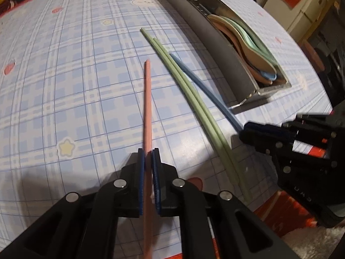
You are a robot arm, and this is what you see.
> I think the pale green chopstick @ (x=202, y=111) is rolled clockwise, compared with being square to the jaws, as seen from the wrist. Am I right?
no
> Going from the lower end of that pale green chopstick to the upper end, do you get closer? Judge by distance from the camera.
no
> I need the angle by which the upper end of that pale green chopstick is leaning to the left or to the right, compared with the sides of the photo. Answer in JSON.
{"direction": "left", "degrees": 31}
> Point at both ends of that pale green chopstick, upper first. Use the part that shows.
(x=142, y=27) and (x=247, y=202)
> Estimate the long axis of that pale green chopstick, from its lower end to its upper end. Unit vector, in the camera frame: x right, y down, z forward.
x=-0.47, y=-0.87, z=0.16
